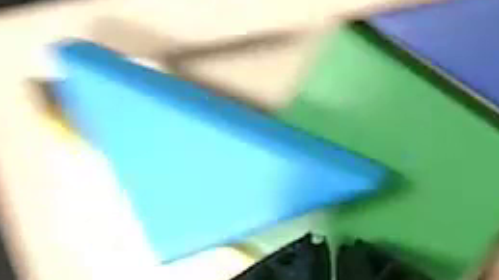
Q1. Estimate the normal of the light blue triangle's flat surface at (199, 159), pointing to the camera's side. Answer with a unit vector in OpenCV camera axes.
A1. x=-0.32, y=0.32, z=-0.89

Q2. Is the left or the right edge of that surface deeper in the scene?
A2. Left.

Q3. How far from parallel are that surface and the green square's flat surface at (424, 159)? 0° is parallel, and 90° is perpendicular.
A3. 1 degree.

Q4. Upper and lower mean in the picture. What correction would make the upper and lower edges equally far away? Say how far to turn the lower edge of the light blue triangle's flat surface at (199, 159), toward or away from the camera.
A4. Turn it toward the camera by 21 degrees.

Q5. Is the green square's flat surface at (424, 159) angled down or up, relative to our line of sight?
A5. Down.

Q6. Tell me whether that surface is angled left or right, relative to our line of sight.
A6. Left.

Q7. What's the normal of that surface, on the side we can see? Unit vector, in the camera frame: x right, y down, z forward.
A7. x=-0.33, y=0.33, z=-0.89

